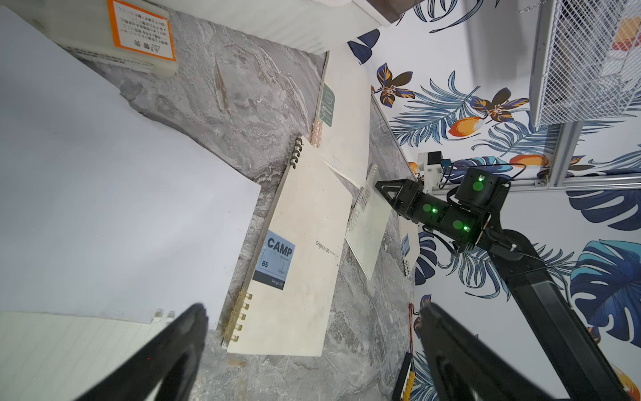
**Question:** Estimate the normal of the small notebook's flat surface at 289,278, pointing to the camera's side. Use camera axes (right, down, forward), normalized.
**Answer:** [0.81, -0.04, -0.58]

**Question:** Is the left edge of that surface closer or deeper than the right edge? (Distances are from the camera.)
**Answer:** Closer

